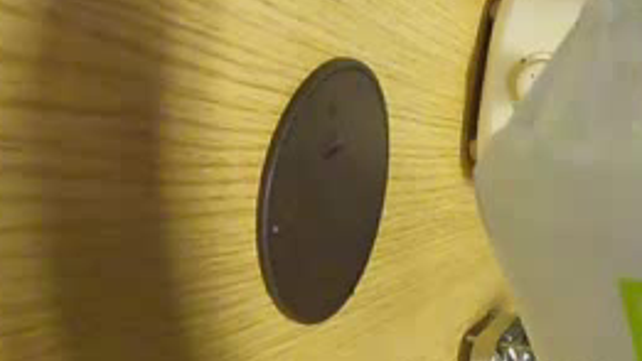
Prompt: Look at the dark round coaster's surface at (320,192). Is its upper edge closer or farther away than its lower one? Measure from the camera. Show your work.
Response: Normal (right, down, forward): (0.87, 0.19, -0.45)
Result: closer

